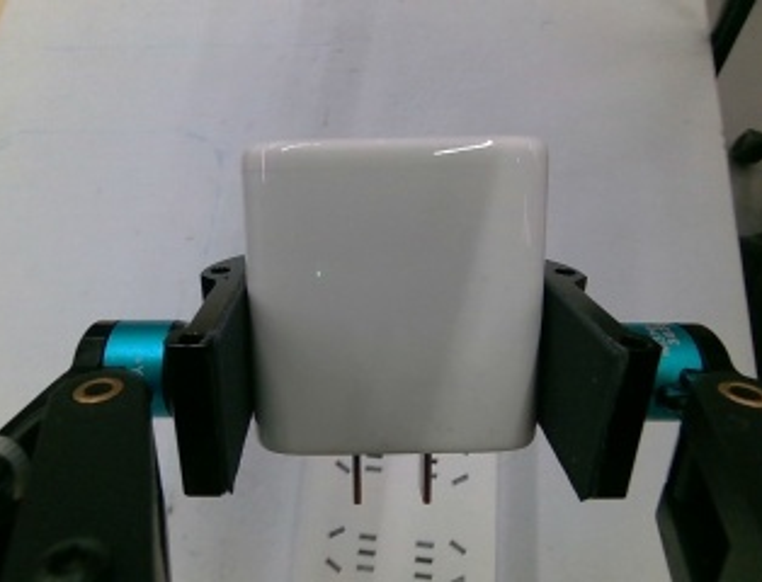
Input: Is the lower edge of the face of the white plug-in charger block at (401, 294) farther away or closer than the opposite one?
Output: farther away
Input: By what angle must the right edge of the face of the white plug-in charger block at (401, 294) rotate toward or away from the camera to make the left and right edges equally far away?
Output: turn it 5° toward the camera
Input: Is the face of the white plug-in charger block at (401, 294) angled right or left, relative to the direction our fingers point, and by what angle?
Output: 1° left
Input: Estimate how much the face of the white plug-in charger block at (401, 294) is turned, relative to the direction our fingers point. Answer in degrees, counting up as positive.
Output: 5
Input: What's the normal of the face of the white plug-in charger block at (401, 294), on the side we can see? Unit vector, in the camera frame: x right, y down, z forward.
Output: x=0.05, y=0.21, z=-0.98
